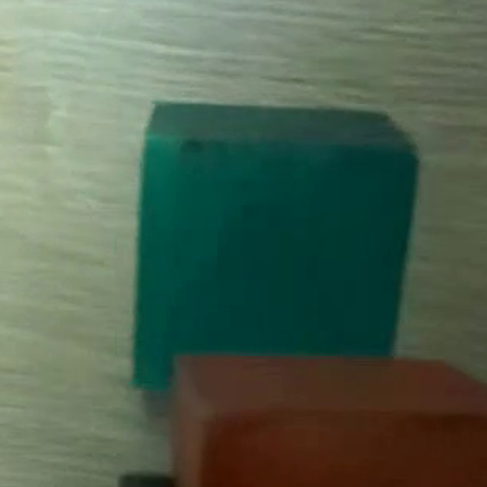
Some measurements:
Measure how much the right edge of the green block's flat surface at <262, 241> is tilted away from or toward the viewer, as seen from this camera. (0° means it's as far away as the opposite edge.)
2 degrees away

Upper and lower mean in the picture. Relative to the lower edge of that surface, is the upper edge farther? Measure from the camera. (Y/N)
N

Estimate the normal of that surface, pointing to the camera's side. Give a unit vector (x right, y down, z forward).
(0.01, 0.17, -0.99)

